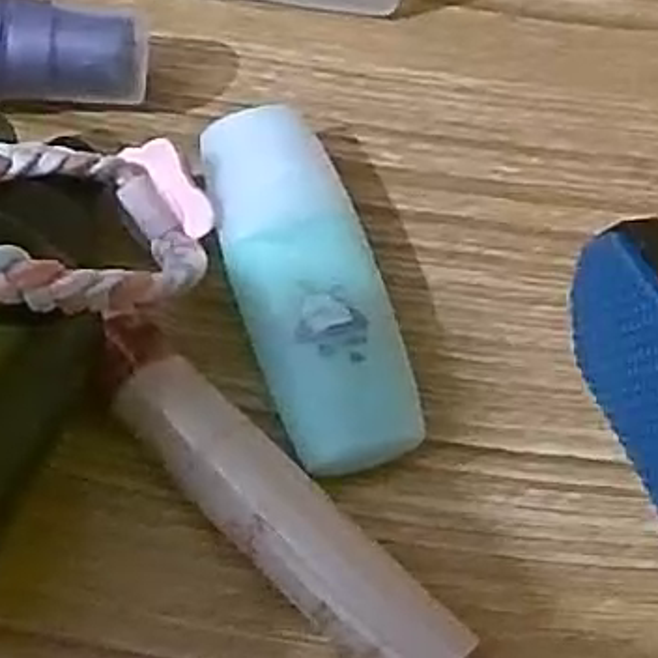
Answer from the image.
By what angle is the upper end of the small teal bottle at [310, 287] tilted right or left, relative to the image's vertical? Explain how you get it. Ends: upper [249, 107]; lower [369, 467]
Result: 18° left.
